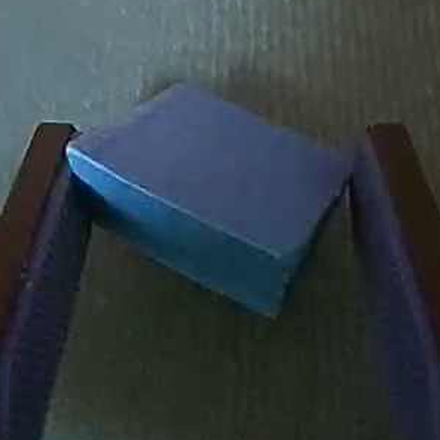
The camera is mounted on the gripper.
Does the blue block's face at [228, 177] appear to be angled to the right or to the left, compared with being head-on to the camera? Right.
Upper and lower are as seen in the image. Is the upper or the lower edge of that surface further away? Upper.
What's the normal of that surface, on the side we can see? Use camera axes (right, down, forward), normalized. [0.29, -0.63, -0.72]
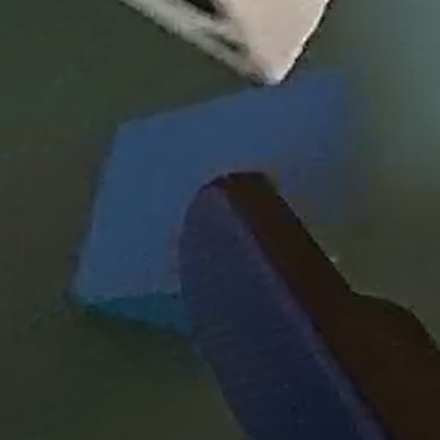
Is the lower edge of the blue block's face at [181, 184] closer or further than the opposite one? Closer.
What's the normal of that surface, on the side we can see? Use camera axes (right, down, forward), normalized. [-0.40, -0.48, -0.78]
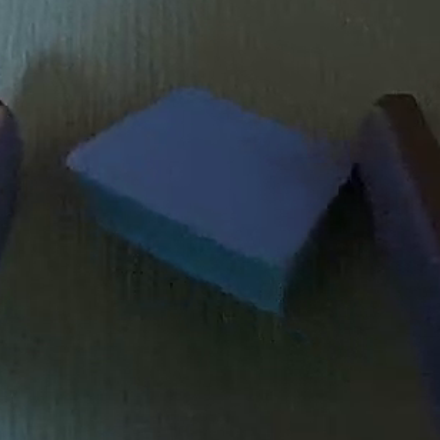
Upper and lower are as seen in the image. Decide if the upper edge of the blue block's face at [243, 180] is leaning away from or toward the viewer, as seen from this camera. Away.
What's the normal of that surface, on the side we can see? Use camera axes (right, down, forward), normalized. [-0.06, -0.63, -0.77]
